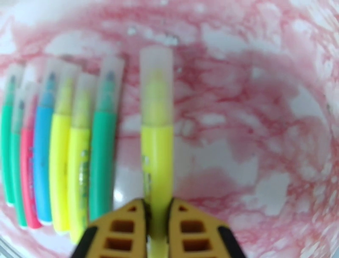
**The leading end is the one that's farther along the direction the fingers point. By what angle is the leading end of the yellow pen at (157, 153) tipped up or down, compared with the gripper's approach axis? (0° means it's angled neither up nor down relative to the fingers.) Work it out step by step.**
Ends: upper (155, 45); lower (159, 257)
Axis, lower to upper (right, down, forward): x=-0.01, y=-1.00, z=-0.05
Fingers: x=-0.05, y=-0.49, z=0.87
Result: up by 63 degrees

